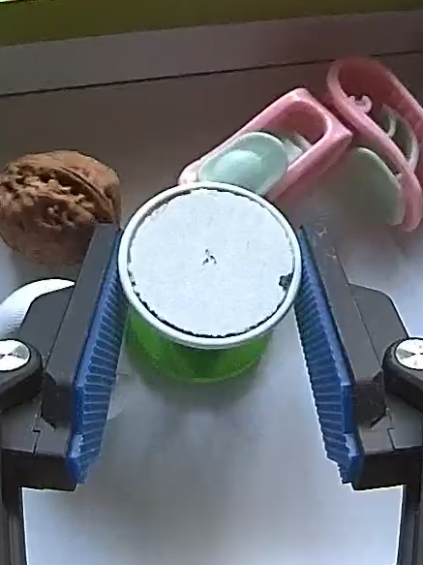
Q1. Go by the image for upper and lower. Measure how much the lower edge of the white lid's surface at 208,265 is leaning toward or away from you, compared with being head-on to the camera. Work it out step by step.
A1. Normal (right, down, forward): (0.07, -0.37, -0.93)
Result: 23° toward me

